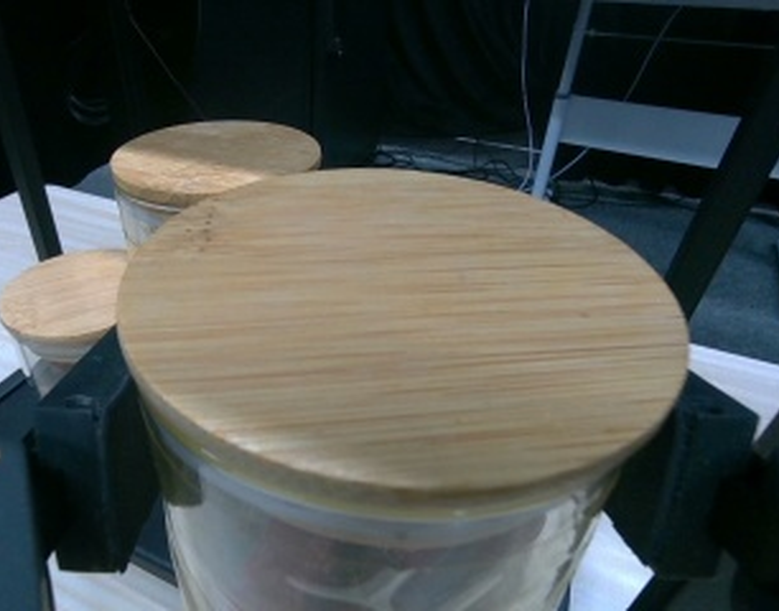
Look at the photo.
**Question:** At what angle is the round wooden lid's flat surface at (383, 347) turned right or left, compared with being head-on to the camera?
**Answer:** 9° right.

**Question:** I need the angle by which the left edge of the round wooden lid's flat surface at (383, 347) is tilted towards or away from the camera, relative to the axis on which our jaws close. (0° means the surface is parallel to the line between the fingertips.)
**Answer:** 1° towards.

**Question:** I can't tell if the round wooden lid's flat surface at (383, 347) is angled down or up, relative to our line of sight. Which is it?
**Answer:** Up.

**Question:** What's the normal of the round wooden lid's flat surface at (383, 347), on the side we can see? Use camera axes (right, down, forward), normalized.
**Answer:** x=0.11, y=-0.79, z=-0.61

